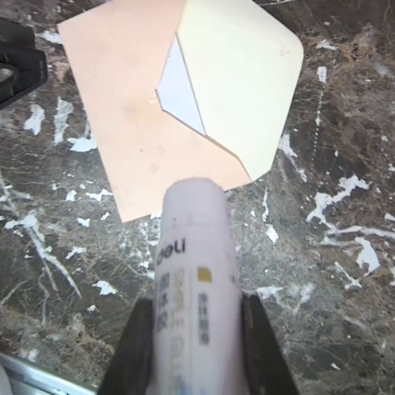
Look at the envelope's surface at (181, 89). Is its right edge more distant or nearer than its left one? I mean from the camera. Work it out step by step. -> Normal (right, down, forward): [-0.14, 0.38, -0.91]
Result: nearer
